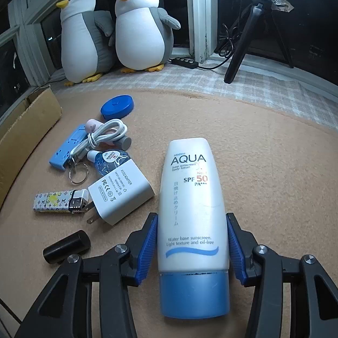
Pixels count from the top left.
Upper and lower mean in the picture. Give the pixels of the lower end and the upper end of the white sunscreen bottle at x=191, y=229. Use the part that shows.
x=193, y=318 and x=188, y=138
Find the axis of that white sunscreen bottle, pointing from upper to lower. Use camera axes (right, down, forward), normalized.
(-0.05, 0.81, -0.58)
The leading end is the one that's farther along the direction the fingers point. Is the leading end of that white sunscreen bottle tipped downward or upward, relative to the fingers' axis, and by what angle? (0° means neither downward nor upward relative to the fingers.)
Upward by 41°.
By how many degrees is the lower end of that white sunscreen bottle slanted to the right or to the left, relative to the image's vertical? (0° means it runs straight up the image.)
To the right by 2°.
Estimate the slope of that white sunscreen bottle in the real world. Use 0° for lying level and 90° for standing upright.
1°.
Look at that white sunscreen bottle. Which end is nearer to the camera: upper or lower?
The lower end.
